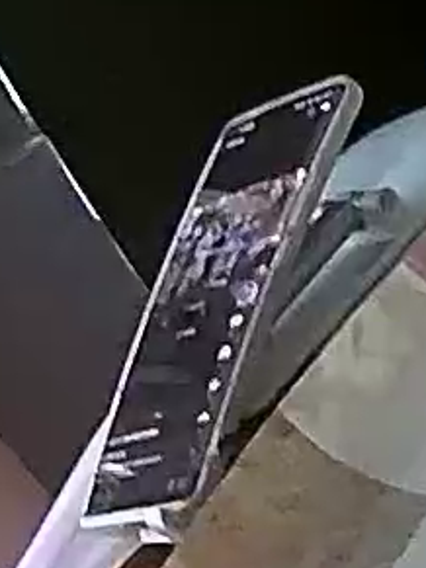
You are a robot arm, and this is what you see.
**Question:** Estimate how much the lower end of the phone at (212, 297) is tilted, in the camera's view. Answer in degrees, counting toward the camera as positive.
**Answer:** 22

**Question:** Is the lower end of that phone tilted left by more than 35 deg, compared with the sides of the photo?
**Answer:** nope

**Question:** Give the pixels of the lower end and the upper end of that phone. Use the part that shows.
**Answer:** (131, 536) and (319, 67)

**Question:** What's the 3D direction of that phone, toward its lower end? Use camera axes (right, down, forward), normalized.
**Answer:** [-0.32, 0.87, -0.36]

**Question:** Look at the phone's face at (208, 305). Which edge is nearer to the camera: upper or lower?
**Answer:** lower

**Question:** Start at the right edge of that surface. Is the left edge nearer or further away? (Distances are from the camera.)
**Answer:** further away

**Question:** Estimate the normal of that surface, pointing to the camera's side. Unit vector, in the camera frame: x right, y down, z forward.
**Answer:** [-0.72, -0.47, -0.50]

